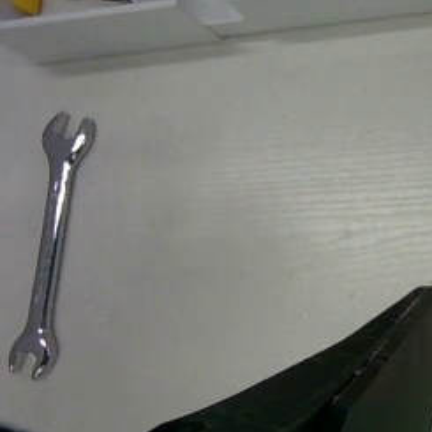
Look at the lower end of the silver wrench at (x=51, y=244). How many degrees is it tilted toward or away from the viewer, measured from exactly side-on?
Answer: 9° toward.
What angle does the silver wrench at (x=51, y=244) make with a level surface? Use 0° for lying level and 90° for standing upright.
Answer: 0°.
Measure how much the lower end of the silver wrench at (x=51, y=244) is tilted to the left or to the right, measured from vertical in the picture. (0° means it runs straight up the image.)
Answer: 9° left.
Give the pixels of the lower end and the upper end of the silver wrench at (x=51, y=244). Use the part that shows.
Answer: (x=31, y=380) and (x=71, y=114)
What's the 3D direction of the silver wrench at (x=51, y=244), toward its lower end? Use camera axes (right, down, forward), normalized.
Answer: x=-0.08, y=0.98, z=-0.20
